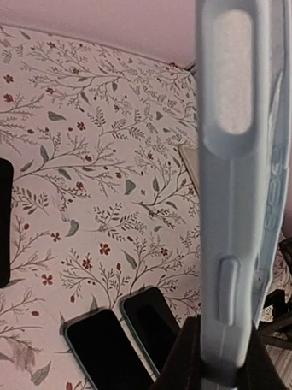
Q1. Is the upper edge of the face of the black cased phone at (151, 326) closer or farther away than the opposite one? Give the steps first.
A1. Normal (right, down, forward): [0.60, -0.45, -0.66]
Result: farther away

